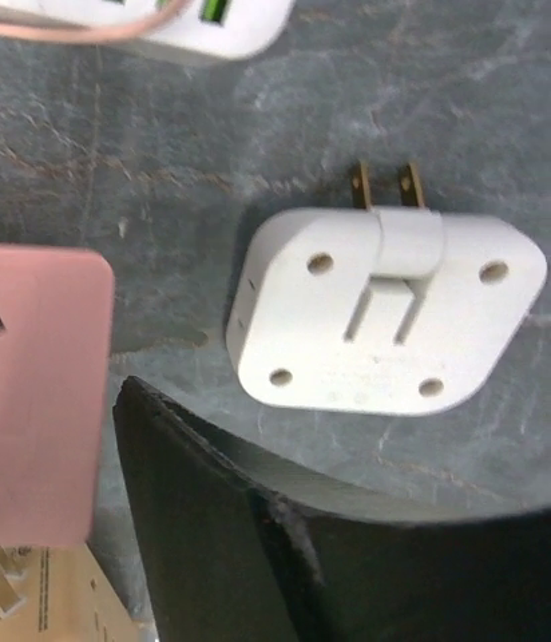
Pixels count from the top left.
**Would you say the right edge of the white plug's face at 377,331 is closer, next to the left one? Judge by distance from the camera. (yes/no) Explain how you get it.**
Normal (right, down, forward): (0.28, 0.51, -0.81)
Result: no

